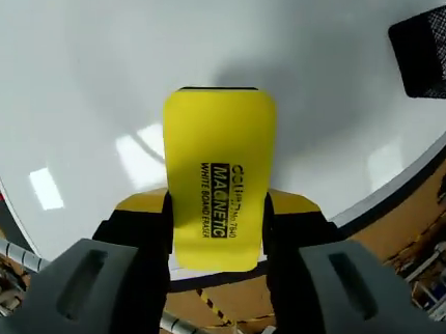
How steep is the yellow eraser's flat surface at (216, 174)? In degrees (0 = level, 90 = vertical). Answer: 1 deg
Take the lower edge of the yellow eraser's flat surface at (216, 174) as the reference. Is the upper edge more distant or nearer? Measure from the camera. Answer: Nearer
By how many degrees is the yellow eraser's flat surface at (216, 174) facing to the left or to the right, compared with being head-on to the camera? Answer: 3 deg left
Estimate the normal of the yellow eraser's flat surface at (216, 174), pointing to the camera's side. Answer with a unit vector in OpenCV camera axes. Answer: x=-0.02, y=0.36, z=-0.93
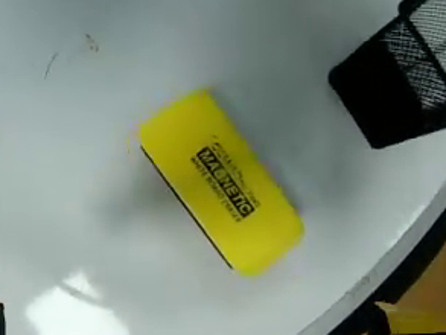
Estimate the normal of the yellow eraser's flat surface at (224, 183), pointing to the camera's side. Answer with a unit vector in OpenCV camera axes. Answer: x=0.16, y=-0.12, z=-0.98
